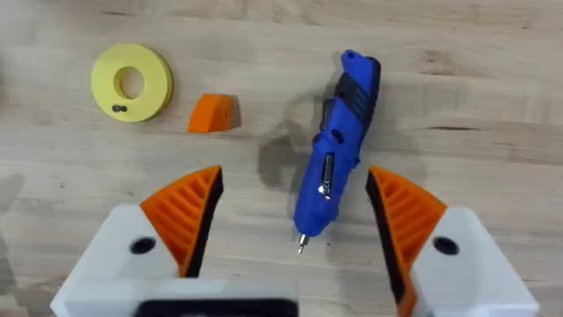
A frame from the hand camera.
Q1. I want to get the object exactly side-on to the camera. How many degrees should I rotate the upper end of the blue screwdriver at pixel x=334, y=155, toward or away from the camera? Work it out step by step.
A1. Ends: upper x=369, y=55; lower x=300, y=253
Axis, lower to upper (right, down, forward): x=0.31, y=-0.94, z=-0.11
Result: turn it 3° away from the camera

